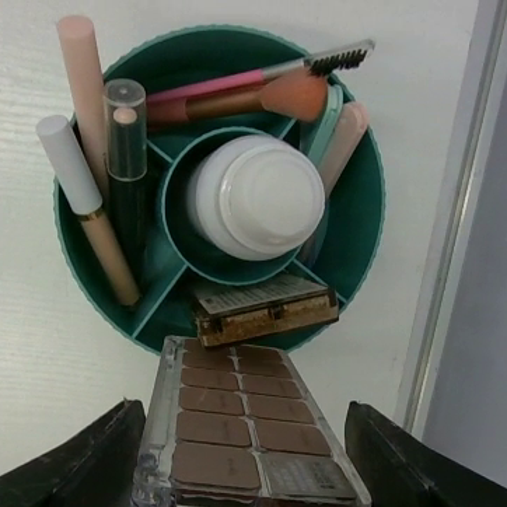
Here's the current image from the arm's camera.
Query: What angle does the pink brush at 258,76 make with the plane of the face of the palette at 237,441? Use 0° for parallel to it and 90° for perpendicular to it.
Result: 12 degrees
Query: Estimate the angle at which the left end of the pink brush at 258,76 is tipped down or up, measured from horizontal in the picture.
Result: down by 12 degrees
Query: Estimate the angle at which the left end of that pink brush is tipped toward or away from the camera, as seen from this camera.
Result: away by 25 degrees
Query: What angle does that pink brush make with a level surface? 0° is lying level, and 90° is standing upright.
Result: 38 degrees
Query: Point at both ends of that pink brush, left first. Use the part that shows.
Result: 147,100 and 374,51
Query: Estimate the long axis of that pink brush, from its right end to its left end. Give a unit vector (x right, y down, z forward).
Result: (-0.90, 0.05, 0.44)
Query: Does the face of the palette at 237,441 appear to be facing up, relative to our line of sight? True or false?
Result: true
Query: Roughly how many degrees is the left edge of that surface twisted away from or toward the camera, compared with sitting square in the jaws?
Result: toward by 8 degrees
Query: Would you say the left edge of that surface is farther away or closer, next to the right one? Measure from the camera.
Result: closer
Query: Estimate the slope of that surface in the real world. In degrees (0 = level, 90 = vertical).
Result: 89 degrees
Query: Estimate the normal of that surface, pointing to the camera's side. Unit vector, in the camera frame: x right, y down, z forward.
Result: (0.13, -0.99, -0.10)
